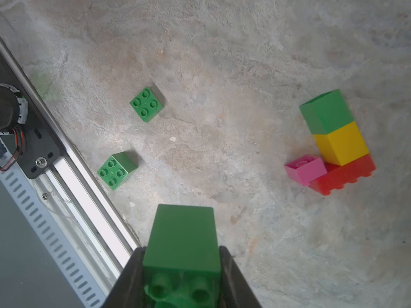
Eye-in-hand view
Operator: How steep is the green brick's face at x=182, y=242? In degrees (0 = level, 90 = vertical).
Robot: 75 deg
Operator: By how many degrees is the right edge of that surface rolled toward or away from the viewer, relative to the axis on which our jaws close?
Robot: 0 deg
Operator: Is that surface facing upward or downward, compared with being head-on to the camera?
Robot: Upward
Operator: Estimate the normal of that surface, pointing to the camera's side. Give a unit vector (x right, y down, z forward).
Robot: [0.05, -0.93, -0.36]
